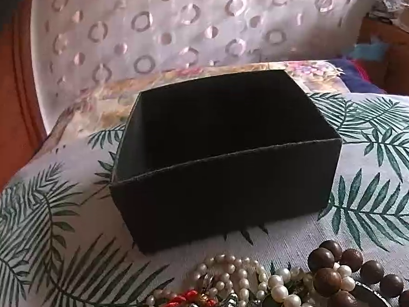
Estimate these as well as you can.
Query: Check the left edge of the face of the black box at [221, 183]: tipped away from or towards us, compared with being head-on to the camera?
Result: Towards us
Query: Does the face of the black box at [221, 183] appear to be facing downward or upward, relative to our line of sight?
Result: Downward
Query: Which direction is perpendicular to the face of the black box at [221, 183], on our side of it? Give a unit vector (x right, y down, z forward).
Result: [0.10, 0.55, -0.83]
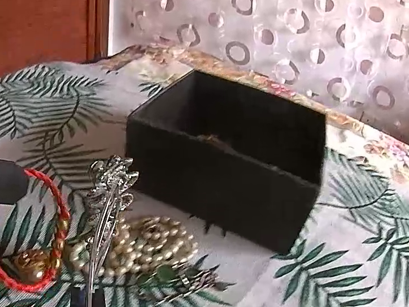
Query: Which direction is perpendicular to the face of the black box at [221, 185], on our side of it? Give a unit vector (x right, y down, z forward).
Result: [-0.34, 0.44, -0.83]
